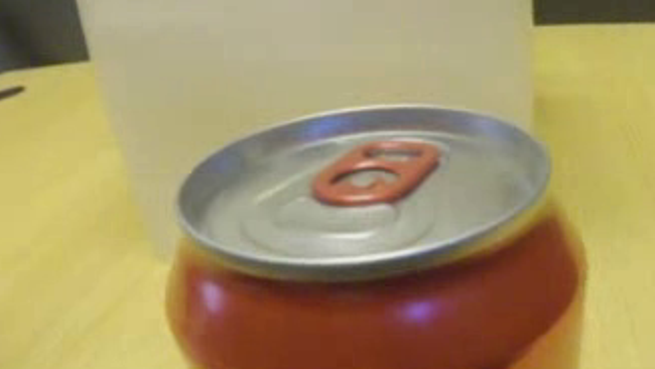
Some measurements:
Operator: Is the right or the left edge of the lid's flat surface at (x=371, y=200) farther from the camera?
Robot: The left edge.
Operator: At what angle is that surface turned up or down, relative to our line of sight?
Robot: 59 deg up.
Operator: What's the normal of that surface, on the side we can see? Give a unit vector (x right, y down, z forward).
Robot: (-0.16, -0.86, -0.48)
